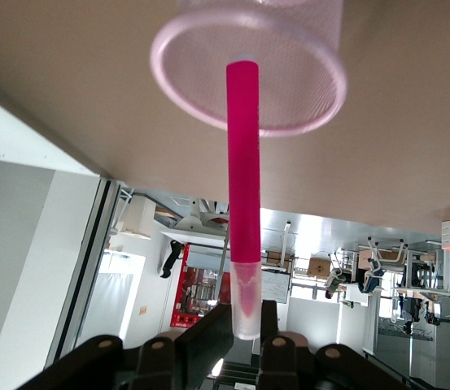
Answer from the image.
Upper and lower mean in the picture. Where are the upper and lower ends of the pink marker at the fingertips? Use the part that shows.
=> (242, 59) and (245, 341)
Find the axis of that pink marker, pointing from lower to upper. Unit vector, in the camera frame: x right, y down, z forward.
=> [-0.01, -1.00, 0.00]
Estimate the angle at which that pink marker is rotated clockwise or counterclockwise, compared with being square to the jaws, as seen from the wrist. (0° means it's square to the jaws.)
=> 0 degrees
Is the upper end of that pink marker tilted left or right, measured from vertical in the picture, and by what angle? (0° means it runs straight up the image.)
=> 1 degree left
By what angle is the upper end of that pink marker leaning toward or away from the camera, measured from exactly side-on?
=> 1 degree toward
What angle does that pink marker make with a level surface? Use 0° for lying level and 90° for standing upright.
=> 72 degrees
